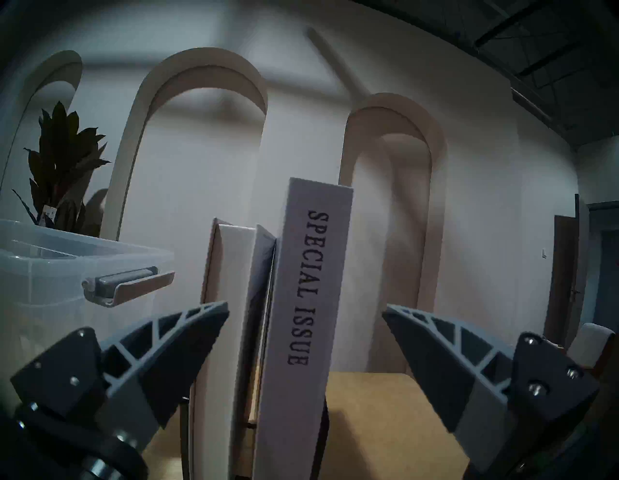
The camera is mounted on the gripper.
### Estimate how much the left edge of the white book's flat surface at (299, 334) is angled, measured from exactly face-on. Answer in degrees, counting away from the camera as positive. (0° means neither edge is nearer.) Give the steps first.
Normal (right, down, forward): (0.16, -0.01, -0.99)
Result: -8

